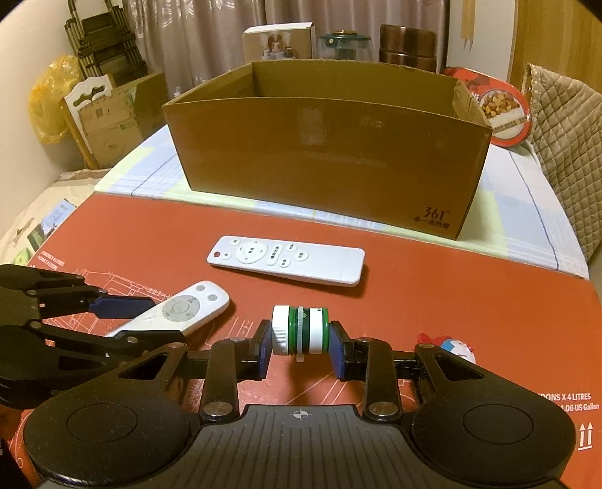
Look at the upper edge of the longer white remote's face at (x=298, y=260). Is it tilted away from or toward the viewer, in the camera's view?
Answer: Away
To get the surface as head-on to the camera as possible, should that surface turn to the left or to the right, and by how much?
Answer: Turn it 12° right
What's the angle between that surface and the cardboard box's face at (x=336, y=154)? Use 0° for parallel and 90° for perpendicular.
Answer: 88°
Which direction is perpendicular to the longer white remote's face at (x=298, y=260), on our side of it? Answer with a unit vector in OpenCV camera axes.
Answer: x=-0.15, y=-0.70, z=-0.69
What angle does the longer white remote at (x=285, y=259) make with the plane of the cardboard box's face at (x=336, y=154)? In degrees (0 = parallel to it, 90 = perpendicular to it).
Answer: 1°
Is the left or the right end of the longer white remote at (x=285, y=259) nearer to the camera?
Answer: Right
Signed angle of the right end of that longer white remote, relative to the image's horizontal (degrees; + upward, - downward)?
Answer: -9
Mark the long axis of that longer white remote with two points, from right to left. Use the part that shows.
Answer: (x=362, y=271) and (x=208, y=247)
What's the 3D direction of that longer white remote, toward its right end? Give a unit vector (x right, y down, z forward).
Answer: x=0.93, y=0.13, z=-0.34
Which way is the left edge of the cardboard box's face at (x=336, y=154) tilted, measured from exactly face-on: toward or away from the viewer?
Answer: Away
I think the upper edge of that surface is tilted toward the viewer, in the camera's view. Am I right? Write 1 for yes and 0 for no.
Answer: 1
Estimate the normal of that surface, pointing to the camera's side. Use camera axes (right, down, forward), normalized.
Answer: x=-0.35, y=0.72, z=-0.60
